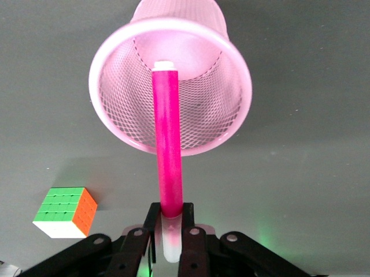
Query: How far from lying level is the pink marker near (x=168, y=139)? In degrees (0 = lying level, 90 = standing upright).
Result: 24°.
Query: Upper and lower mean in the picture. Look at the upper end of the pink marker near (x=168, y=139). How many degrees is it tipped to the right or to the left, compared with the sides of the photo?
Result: Left by 3°.
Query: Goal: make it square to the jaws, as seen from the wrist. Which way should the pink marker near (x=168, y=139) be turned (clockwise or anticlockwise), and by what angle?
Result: 0°.
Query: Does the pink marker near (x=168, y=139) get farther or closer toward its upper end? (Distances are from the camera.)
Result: Closer.
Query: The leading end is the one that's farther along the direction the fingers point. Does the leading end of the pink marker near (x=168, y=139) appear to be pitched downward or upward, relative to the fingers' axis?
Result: Down.
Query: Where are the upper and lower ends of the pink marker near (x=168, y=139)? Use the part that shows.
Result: (x=164, y=61) and (x=172, y=217)
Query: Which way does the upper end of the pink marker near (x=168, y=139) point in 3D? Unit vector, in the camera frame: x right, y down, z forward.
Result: (-0.02, -0.94, -0.34)
